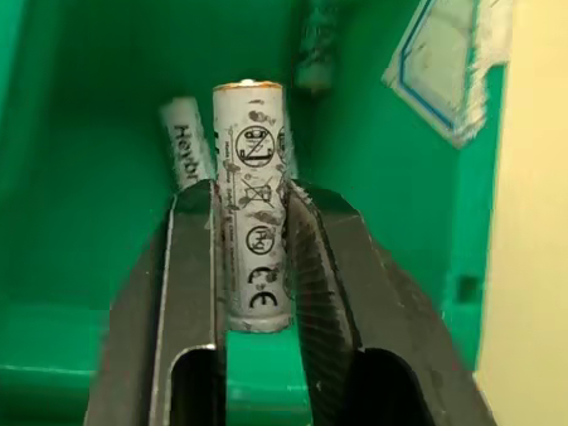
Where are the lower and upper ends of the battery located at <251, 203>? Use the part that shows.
<257, 332> and <246, 81>
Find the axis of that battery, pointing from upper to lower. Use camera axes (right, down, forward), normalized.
[0.04, 1.00, 0.03]
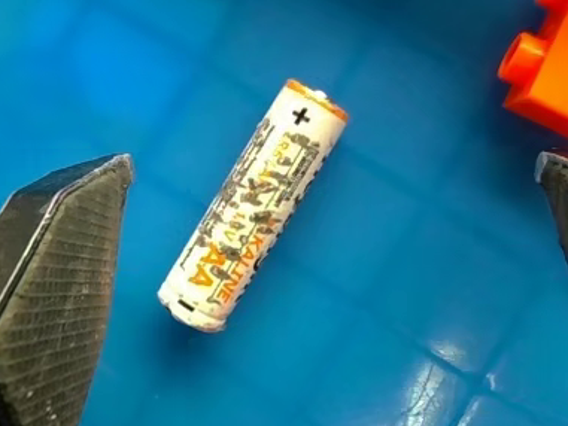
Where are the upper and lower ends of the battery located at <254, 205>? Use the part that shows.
<324, 94> and <181, 322>
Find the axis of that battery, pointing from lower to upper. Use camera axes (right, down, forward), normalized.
[0.53, -0.84, -0.09]
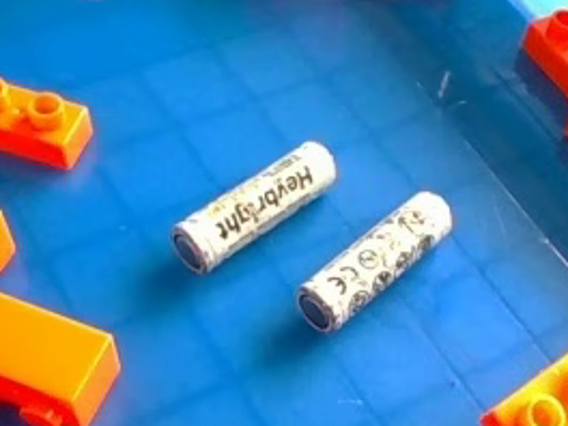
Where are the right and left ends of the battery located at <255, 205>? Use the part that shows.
<331, 155> and <179, 255>
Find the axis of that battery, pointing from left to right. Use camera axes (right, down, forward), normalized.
[0.71, -0.48, 0.52]
